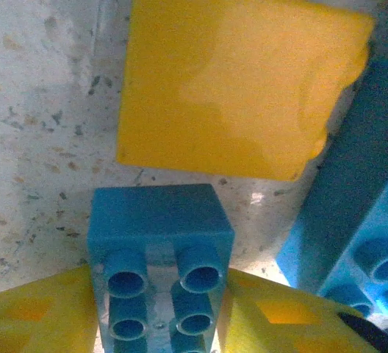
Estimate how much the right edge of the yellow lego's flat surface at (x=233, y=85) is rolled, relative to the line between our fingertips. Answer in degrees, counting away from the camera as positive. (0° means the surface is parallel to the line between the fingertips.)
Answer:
6
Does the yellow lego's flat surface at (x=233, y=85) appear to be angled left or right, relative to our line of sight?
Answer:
Right
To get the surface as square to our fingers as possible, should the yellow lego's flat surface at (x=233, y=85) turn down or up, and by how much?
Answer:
Turn it up by 5 degrees
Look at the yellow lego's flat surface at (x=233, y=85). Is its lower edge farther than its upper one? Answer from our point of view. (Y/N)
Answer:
Y
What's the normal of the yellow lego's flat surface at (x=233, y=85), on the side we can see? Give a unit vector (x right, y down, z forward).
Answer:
[0.20, 0.52, -0.83]
